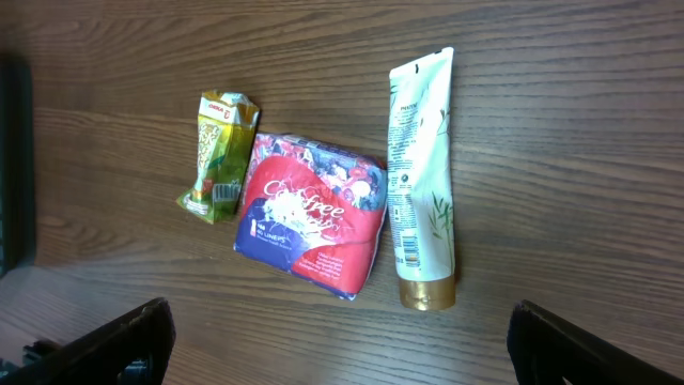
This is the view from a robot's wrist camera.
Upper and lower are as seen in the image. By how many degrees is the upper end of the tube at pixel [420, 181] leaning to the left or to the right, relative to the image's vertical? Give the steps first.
Ends: upper [418, 50]; lower [421, 309]
Result: 1 degree left

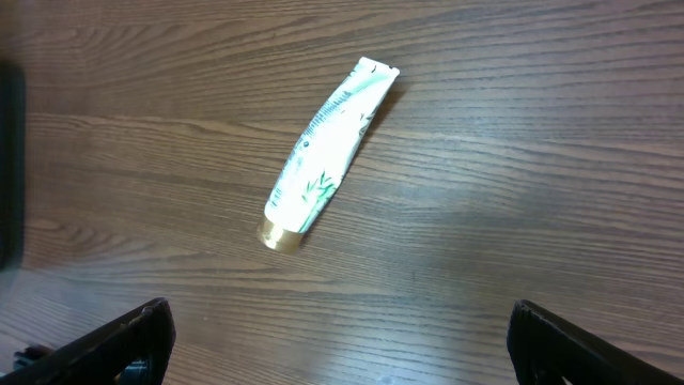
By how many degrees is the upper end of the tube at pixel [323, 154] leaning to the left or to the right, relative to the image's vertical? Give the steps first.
Ends: upper [379, 57]; lower [269, 247]
Result: 30 degrees right

